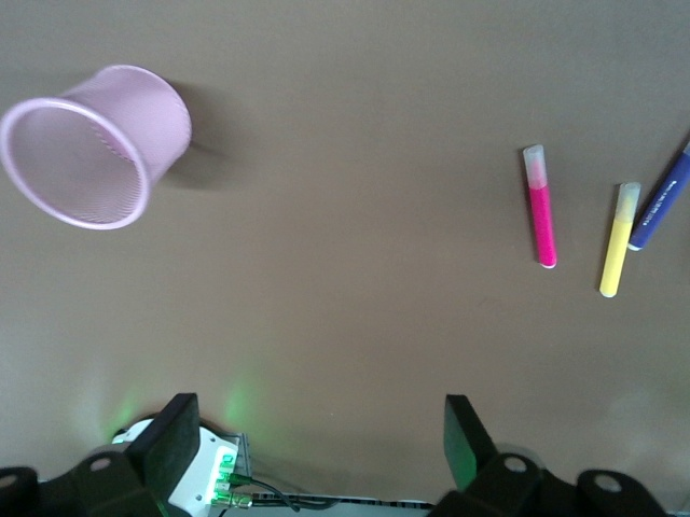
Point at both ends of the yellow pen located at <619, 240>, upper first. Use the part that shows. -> <631, 182> and <606, 297>
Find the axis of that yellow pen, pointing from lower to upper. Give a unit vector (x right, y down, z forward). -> (-0.20, -0.80, -0.57)
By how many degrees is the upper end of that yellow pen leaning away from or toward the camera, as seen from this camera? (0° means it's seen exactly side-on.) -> Toward by 34 degrees
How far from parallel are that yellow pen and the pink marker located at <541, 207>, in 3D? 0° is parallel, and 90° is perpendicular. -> 9 degrees
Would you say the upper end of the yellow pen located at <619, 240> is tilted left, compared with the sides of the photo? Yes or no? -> No
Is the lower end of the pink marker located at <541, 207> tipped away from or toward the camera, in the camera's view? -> Away
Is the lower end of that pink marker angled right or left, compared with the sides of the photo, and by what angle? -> Right by 7 degrees
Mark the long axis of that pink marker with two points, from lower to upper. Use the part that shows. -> <548, 268> and <533, 145>
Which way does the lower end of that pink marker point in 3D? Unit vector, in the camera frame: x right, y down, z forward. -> (0.36, 0.76, 0.53)
